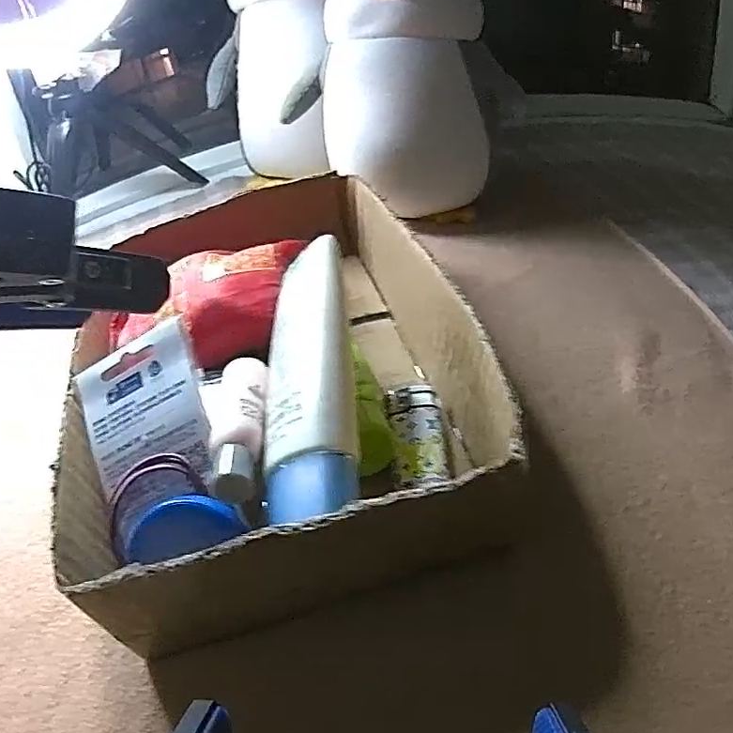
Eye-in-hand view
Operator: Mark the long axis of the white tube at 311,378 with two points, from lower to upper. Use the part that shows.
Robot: 314,523 and 310,234
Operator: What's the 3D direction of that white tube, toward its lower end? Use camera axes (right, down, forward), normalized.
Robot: x=0.06, y=0.81, z=-0.59
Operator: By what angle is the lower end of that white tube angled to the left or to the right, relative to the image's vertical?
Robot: right by 1°
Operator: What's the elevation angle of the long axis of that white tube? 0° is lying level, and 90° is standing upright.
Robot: 14°
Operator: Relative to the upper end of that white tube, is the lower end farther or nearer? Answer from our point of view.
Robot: nearer
